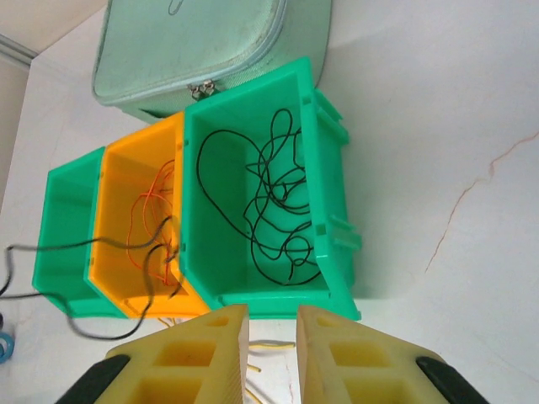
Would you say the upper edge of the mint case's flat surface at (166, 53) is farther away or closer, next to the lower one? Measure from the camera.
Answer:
farther away
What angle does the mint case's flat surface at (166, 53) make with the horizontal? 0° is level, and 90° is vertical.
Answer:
1 deg
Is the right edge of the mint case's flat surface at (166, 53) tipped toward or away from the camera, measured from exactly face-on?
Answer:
toward the camera
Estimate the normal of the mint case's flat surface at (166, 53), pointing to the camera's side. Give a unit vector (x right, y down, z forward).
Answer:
x=-0.52, y=-0.21, z=-0.82
